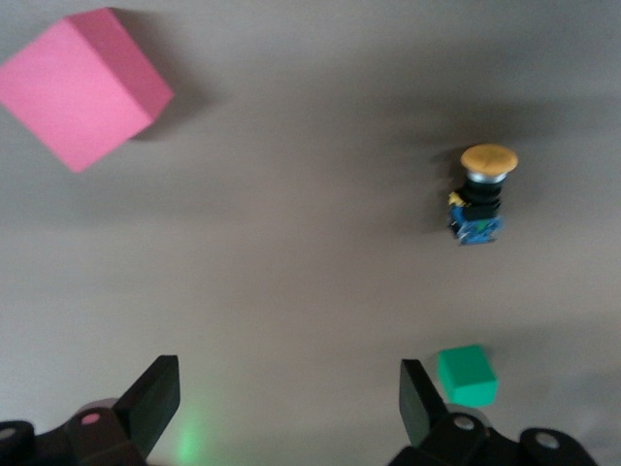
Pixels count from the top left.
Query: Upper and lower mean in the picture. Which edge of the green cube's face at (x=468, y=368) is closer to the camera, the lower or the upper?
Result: the lower edge
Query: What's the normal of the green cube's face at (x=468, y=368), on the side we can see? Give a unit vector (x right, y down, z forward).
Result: x=-0.18, y=-0.79, z=-0.59
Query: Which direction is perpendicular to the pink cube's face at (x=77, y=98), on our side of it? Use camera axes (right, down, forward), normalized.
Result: x=0.06, y=0.56, z=-0.83
